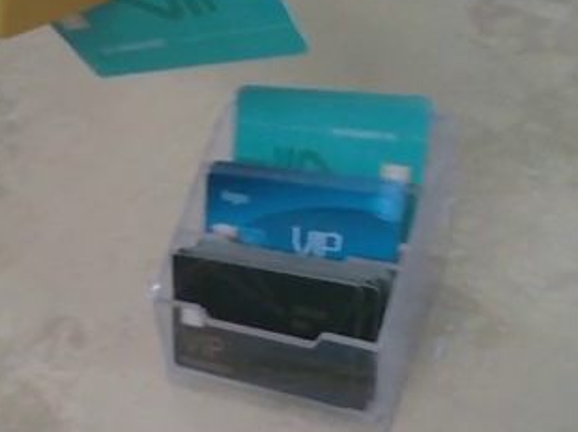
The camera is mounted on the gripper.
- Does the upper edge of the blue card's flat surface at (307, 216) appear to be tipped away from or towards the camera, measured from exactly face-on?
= Towards.
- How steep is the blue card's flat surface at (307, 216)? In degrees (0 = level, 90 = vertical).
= 47°.
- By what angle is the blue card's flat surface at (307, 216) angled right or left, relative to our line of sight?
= Left by 22°.
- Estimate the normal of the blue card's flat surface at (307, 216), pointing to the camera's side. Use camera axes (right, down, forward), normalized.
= x=-0.40, y=0.13, z=-0.91
